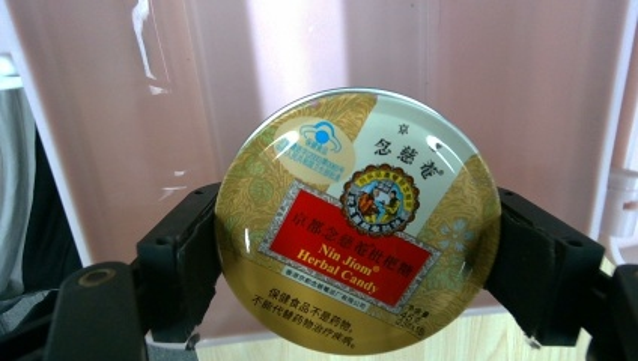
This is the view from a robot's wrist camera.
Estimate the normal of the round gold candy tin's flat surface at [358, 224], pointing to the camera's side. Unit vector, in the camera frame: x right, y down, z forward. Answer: [-0.03, 0.27, -0.96]
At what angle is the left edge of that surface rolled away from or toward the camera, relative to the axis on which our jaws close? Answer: 2 degrees away from the camera
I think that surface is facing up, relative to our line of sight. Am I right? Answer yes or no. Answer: no
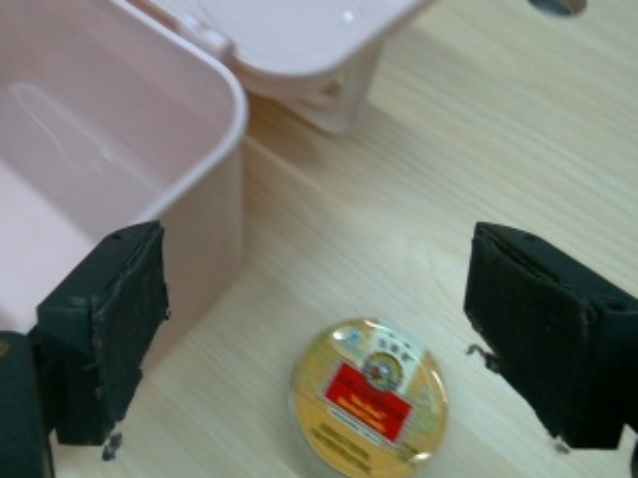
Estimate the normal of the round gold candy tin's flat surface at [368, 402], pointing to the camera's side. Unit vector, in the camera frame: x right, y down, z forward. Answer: [0.11, -0.42, -0.90]
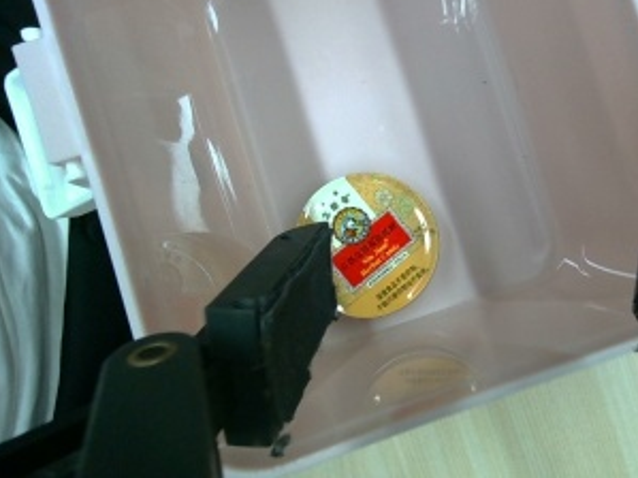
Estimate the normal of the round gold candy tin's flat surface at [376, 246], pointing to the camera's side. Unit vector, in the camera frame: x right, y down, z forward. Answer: [-0.15, -0.04, -0.99]
